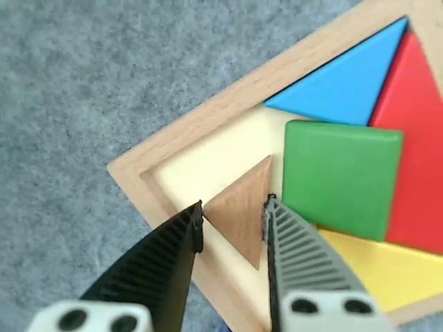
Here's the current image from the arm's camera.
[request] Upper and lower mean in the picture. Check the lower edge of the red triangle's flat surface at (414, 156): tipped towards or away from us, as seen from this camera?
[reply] Away from us
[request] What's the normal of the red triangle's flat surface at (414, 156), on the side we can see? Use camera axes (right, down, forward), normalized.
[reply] (-0.07, 0.34, -0.94)
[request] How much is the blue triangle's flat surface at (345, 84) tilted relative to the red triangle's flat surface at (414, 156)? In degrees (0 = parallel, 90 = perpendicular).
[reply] 2°
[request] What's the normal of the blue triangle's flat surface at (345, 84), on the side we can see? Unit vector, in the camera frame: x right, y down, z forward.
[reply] (-0.10, 0.32, -0.94)
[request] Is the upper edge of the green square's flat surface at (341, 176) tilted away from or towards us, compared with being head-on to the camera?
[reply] Towards us
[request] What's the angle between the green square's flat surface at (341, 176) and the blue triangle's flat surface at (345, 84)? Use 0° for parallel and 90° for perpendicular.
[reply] 16°
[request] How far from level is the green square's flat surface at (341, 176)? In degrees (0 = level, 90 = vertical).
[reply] 16°
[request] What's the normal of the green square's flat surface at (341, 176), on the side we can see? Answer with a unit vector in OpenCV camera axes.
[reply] (-0.36, 0.34, -0.87)
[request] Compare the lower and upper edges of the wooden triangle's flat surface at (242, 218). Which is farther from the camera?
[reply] The lower edge
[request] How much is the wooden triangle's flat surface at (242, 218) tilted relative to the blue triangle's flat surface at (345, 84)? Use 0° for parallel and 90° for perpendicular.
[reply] 6°
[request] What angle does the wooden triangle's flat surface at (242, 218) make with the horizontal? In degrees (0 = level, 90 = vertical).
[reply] 4°
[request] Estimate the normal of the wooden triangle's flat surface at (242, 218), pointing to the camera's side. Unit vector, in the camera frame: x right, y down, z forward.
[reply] (-0.01, 0.37, -0.93)
